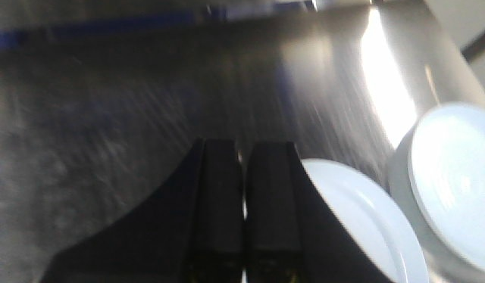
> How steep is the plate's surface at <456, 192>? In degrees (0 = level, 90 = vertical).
8 degrees
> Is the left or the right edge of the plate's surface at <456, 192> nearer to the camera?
Left
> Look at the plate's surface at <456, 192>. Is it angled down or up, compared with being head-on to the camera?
Up
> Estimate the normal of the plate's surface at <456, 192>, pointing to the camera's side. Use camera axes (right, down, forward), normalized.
x=0.22, y=-0.25, z=-0.94
